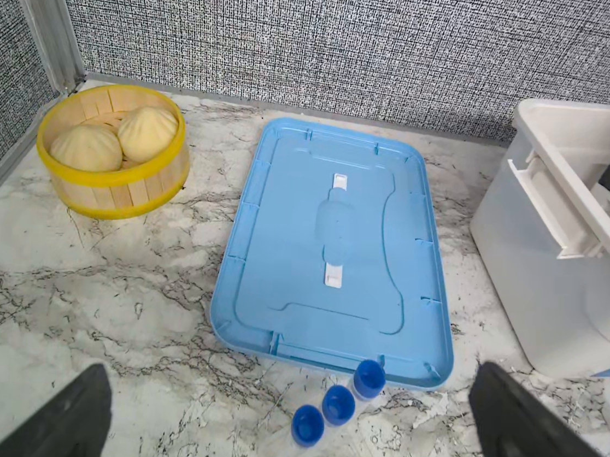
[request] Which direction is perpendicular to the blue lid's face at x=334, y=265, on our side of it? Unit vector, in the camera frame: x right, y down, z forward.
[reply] (0.16, -0.59, -0.79)
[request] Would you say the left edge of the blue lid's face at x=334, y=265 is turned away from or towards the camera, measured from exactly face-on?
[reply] towards
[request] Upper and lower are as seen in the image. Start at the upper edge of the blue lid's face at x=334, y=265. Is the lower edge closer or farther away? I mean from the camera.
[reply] closer
